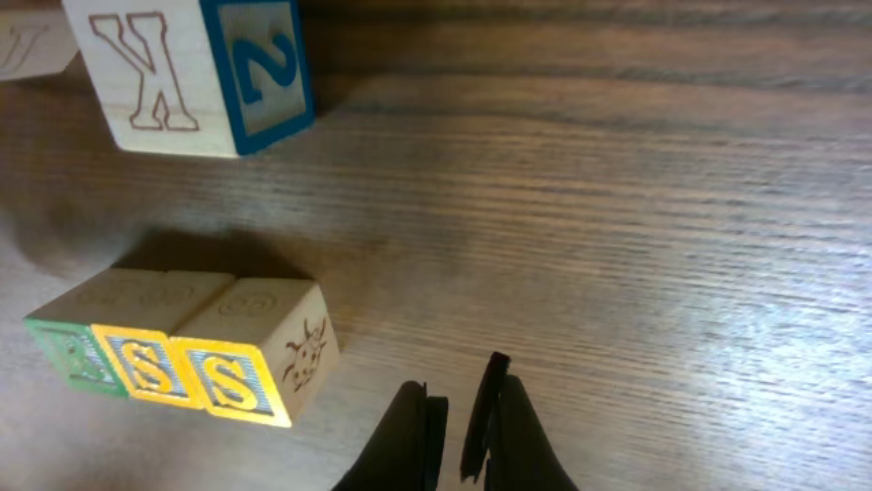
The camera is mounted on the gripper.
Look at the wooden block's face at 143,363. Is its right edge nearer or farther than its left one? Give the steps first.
Normal (right, down, forward): [-0.27, 0.48, -0.84]
Result: nearer
